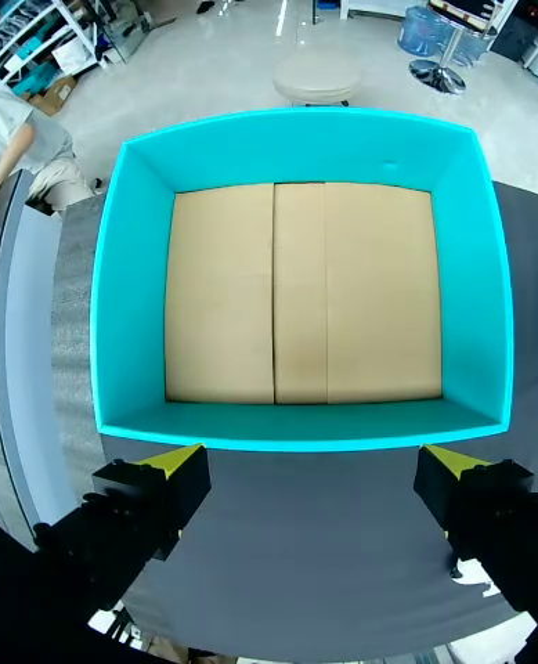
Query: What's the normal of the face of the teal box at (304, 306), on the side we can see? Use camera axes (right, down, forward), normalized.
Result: [-0.14, -0.03, -0.99]
